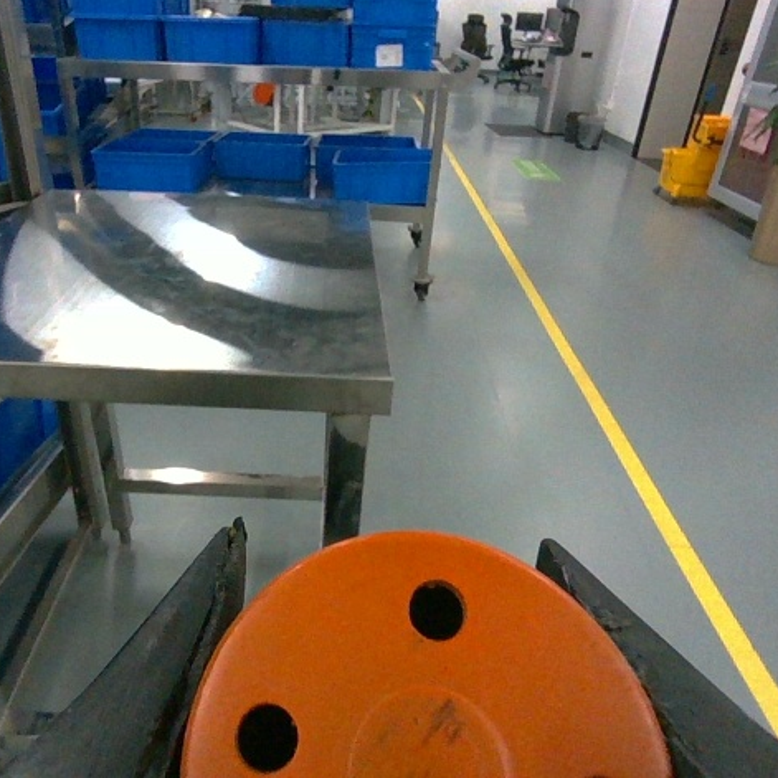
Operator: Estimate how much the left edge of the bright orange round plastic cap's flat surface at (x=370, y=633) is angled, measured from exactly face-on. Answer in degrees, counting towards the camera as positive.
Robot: 5
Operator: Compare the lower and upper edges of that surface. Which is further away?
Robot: Upper
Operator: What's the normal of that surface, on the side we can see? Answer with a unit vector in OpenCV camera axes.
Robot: [0.11, -0.49, -0.86]
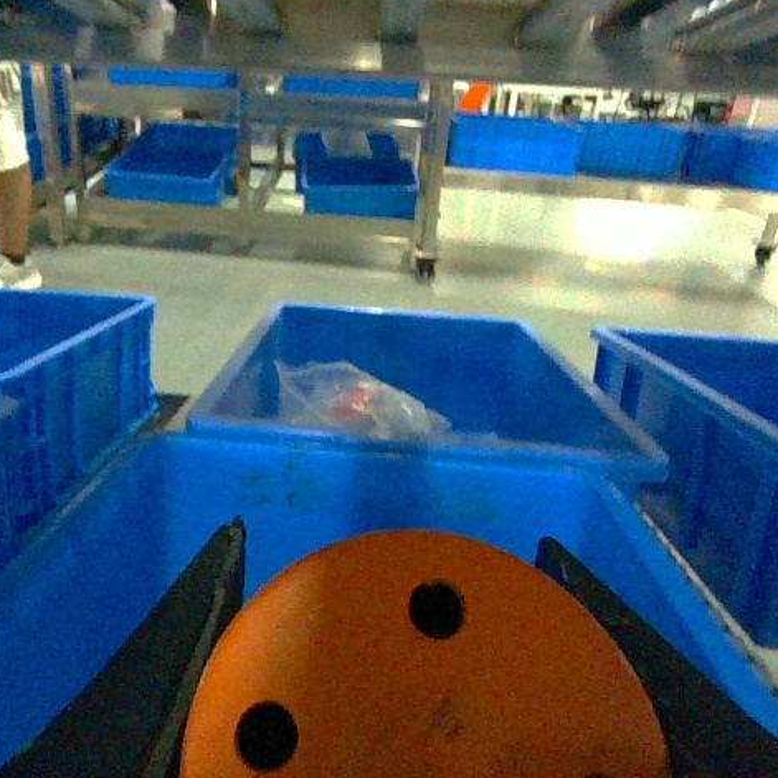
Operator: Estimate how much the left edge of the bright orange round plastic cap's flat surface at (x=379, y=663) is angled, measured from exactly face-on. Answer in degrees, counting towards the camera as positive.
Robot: 4
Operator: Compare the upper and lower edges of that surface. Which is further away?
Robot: Upper
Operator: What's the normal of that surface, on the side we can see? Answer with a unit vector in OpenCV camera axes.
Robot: [0.07, -0.58, -0.81]
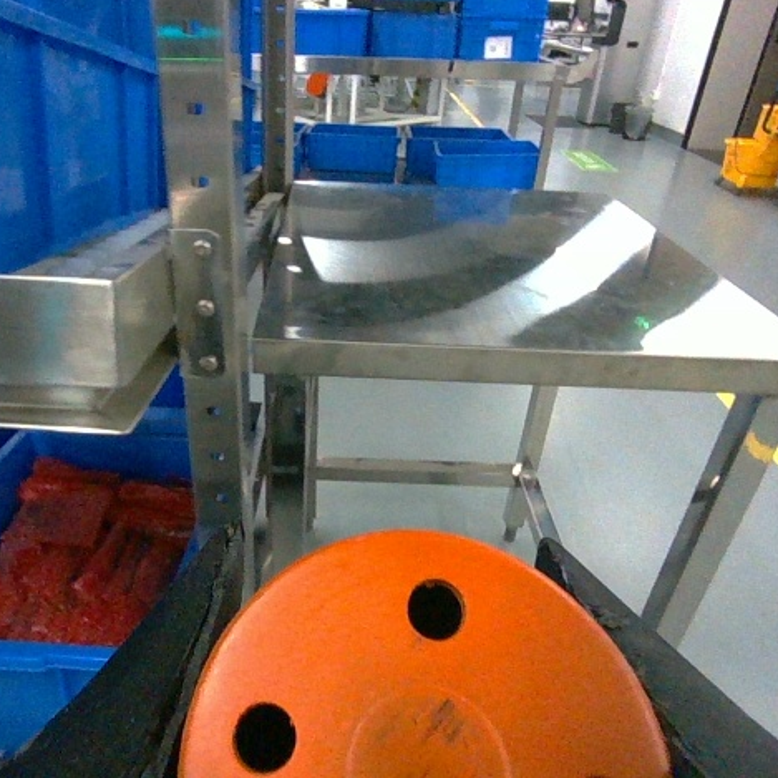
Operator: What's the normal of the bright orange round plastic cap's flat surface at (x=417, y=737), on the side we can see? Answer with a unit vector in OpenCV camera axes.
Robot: [0.12, -0.40, -0.91]
